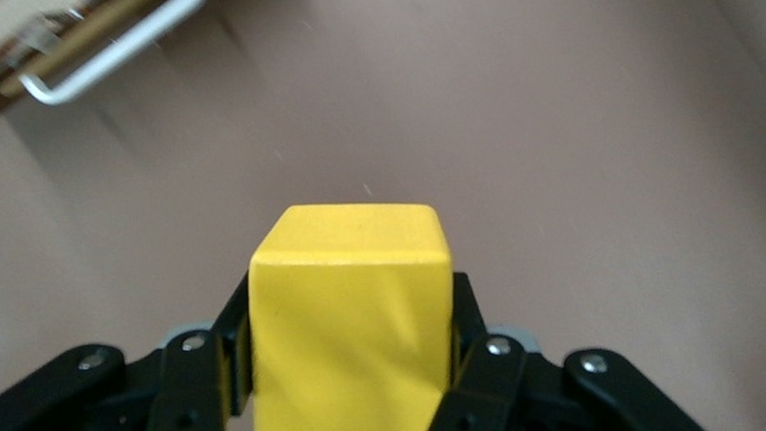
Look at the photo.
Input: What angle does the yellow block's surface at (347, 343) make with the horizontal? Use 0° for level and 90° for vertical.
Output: 2°
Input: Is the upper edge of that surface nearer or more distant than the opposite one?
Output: nearer
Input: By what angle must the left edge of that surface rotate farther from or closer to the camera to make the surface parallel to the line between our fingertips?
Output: turn it 1° closer to the camera
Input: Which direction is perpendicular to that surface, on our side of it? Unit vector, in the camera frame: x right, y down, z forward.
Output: x=-0.03, y=0.23, z=-0.97
